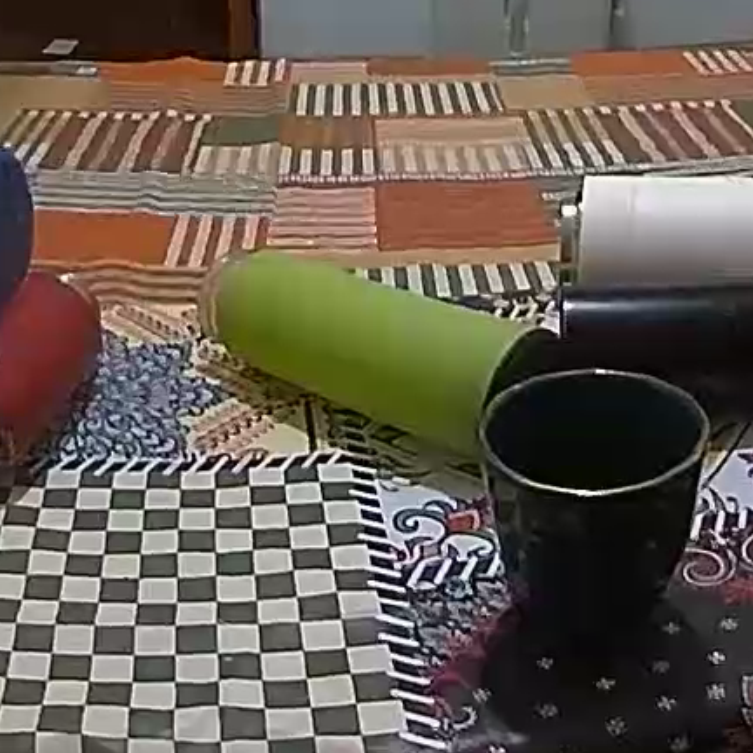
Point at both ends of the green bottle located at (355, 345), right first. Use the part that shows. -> (504, 401) and (207, 282)
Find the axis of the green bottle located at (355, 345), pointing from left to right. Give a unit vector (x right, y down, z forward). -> [0.76, 0.32, -0.56]
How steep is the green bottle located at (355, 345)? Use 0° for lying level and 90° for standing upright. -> 1°.
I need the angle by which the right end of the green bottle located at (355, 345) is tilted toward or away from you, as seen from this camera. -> 37° toward me.
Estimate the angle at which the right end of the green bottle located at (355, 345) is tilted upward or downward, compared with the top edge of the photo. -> 22° downward.
